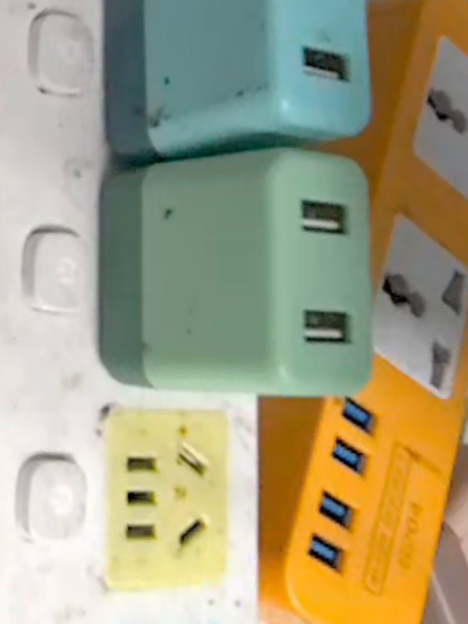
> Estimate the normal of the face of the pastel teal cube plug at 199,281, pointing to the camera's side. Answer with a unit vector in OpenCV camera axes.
[-0.65, -0.01, -0.76]
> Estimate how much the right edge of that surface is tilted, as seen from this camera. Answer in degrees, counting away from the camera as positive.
-42
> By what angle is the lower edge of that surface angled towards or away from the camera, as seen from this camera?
2 degrees towards the camera
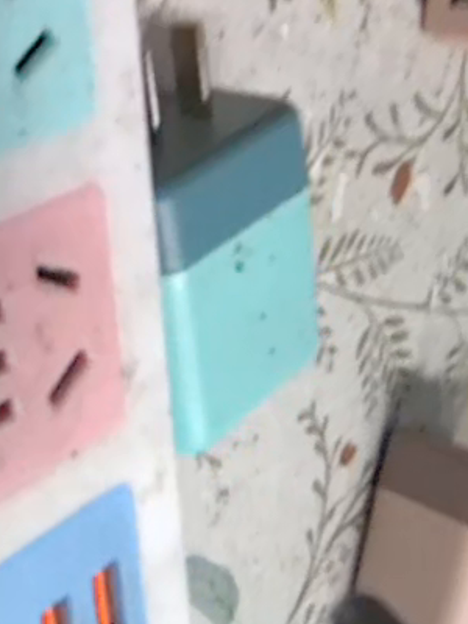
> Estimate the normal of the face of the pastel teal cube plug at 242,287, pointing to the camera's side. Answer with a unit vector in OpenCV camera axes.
[0.83, 0.21, -0.52]
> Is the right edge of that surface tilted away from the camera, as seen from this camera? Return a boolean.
true
